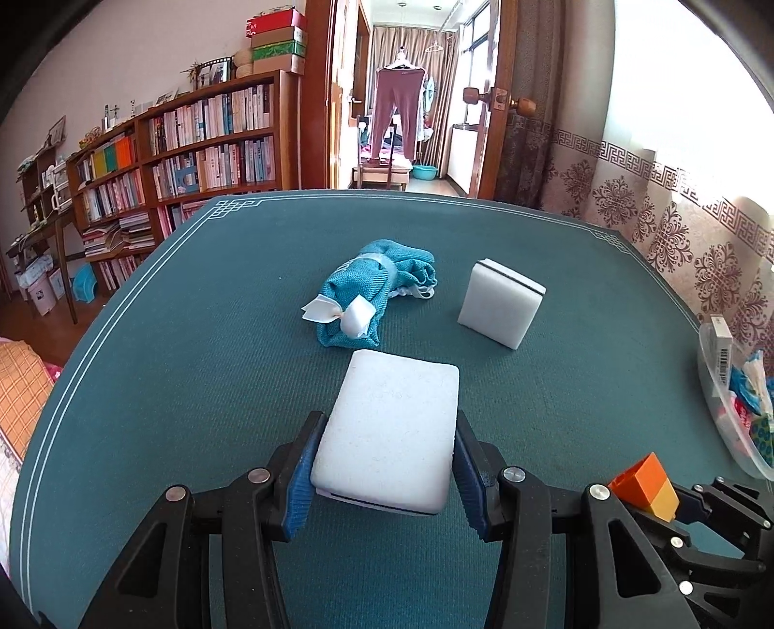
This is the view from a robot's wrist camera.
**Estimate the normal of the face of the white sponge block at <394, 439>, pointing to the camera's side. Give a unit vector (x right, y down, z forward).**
[0.10, -0.69, -0.71]

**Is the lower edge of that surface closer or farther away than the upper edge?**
closer

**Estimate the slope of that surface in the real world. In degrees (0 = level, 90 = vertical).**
6 degrees

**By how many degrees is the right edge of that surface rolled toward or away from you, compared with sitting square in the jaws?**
away by 5 degrees

